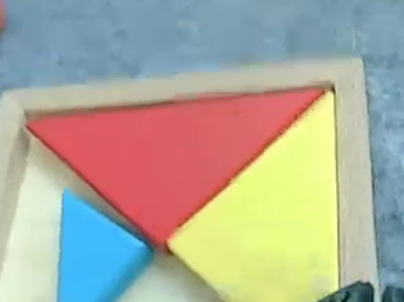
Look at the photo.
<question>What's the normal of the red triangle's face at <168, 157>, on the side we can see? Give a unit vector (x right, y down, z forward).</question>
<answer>[-0.33, -0.52, -0.79]</answer>
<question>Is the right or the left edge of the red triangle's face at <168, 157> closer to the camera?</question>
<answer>the right edge</answer>
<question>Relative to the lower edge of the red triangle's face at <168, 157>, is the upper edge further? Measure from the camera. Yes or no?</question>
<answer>yes</answer>
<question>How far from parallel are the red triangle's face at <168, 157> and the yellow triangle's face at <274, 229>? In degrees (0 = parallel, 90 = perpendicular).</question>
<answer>2°</answer>
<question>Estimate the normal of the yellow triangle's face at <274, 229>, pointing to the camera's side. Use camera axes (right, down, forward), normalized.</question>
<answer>[-0.30, -0.52, -0.80]</answer>
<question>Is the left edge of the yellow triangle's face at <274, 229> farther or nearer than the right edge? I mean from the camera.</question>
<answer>farther</answer>
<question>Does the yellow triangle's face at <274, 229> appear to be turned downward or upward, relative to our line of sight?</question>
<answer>upward</answer>
